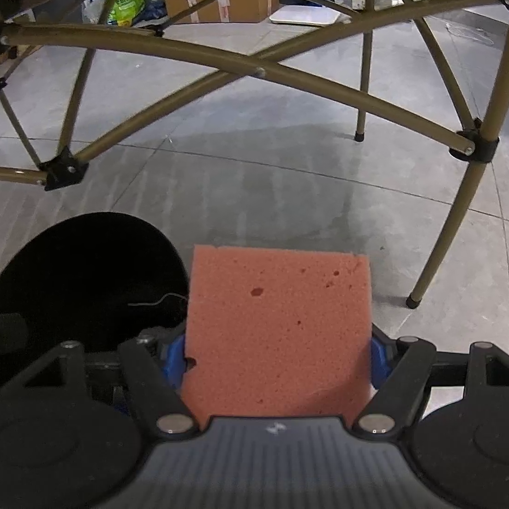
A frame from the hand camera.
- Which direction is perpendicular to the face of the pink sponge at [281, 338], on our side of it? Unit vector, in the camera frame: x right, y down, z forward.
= [-0.02, -0.26, -0.96]
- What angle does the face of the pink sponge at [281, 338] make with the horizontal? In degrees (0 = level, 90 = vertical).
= 20°.
